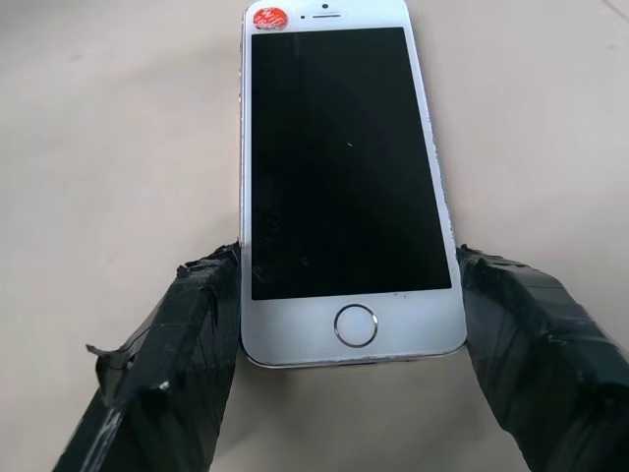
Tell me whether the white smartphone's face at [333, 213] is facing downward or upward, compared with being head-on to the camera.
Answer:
up
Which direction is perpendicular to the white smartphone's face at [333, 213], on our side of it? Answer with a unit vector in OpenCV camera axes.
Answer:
x=0.01, y=-0.35, z=-0.94
